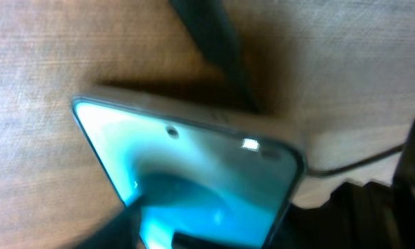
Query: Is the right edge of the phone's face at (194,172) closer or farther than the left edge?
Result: closer
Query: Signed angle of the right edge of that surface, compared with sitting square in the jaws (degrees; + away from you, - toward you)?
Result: -12
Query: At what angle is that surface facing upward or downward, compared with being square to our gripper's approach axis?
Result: 8 degrees down
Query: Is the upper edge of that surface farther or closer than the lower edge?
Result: closer
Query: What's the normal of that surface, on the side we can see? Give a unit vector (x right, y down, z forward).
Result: x=-0.23, y=0.55, z=-0.81
